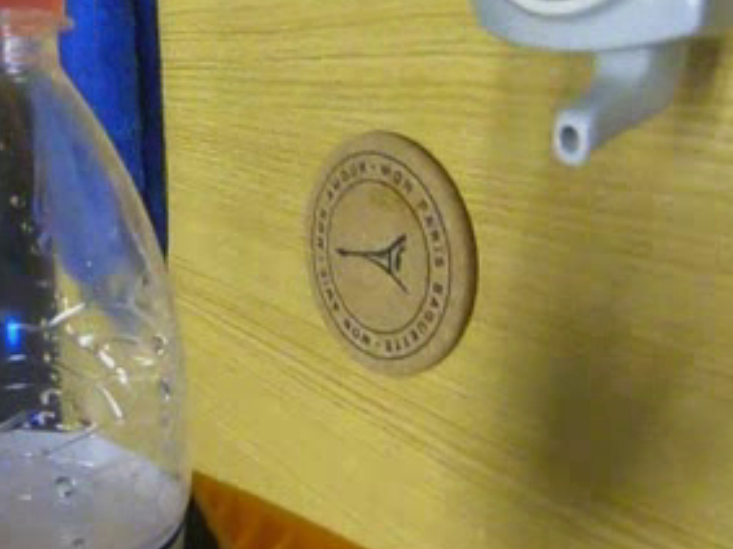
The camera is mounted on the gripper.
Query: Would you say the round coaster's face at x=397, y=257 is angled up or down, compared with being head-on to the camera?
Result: Down.
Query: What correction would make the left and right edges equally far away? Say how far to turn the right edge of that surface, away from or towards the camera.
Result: Turn it 48° away from the camera.
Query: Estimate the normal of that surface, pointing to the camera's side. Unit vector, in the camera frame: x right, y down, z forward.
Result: x=-0.75, y=0.22, z=-0.62
